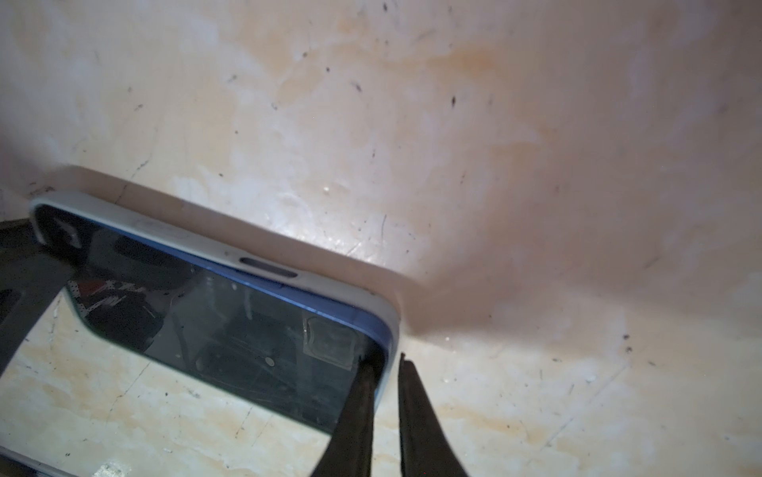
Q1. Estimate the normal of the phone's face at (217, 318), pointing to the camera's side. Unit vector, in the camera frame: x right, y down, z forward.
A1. x=-0.22, y=0.43, z=-0.87

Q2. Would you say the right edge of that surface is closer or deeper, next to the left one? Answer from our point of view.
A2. Closer

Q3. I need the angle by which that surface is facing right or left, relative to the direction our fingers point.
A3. Left by 13 degrees

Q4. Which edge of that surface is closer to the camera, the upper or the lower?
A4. Upper

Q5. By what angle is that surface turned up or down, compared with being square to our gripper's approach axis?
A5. Up by 2 degrees

